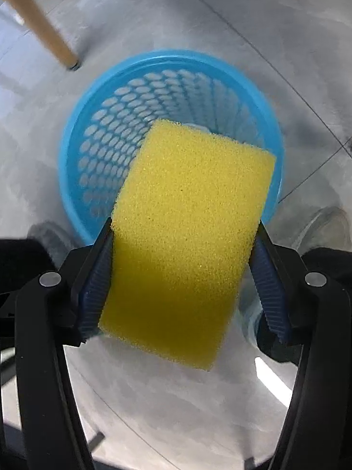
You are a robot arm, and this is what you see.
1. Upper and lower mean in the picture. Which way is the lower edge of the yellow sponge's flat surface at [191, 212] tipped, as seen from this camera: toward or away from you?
Toward.
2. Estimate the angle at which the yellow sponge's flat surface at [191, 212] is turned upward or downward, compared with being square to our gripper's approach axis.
Up by 41 deg.
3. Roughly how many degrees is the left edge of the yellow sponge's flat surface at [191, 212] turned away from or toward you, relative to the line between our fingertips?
Away by 4 deg.
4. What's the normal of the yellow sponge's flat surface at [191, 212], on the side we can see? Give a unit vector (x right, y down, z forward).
(-0.10, -0.18, -0.98)
